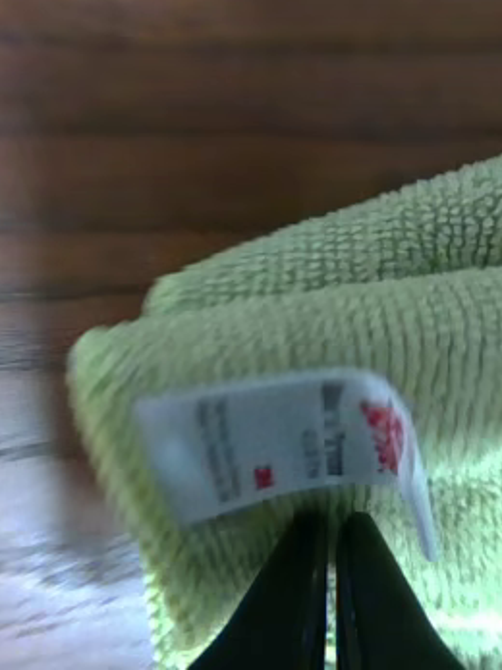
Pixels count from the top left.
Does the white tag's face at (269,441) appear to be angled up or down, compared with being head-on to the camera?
down
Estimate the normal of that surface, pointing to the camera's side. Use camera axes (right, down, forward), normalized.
[-0.02, 0.42, -0.91]
